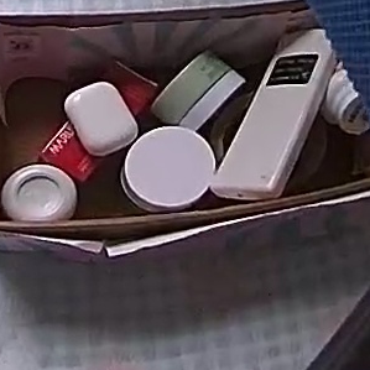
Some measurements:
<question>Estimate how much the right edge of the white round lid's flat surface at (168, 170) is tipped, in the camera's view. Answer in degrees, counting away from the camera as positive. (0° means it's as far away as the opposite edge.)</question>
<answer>10</answer>
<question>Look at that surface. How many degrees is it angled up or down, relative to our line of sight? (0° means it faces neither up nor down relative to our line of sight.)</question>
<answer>18 deg up.</answer>
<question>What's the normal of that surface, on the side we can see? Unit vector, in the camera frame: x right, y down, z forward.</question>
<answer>(0.19, -0.29, -0.94)</answer>
